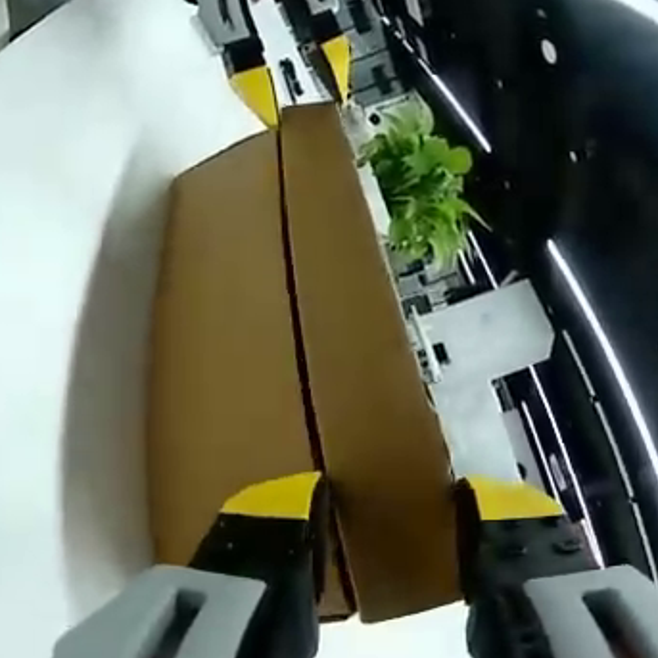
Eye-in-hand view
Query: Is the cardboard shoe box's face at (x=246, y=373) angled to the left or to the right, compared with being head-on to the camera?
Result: To the left
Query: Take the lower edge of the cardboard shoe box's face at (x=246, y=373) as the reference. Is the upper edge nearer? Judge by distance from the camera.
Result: No
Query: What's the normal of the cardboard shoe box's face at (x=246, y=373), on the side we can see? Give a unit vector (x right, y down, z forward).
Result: (-0.44, -0.42, -0.79)
